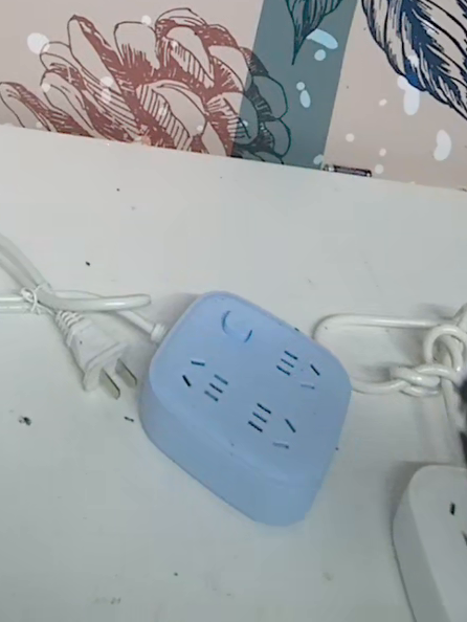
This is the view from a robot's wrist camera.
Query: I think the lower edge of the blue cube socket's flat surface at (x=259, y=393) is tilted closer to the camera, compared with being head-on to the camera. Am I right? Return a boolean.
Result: true
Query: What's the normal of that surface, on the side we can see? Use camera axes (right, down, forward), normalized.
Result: (0.25, -0.71, -0.66)
